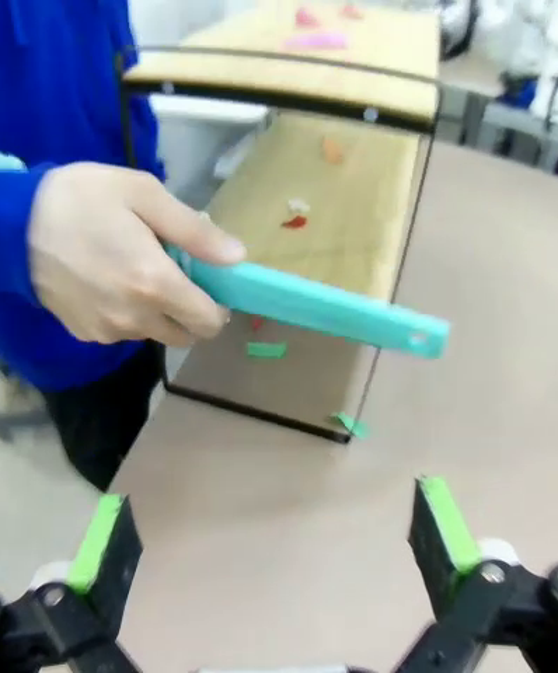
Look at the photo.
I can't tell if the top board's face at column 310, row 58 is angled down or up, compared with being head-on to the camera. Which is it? up
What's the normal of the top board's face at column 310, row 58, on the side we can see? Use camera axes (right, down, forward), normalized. x=0.05, y=-0.68, z=-0.73
